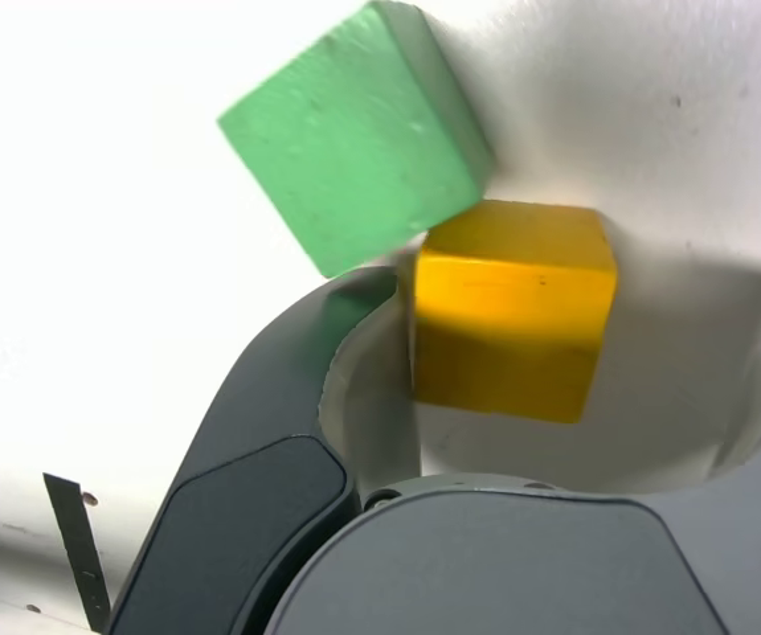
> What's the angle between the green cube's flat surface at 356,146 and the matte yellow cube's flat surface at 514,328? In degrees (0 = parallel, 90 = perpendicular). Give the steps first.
Normal (right, down, forward): (-0.25, 0.45, -0.86)
Other normal: (-0.25, 0.39, -0.89)
Result: 4 deg
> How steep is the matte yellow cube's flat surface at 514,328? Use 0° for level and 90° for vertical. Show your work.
Normal (right, down, forward): (-0.25, 0.39, -0.89)
Up: (-0.24, 0.49, -0.83)
Result: 7 deg
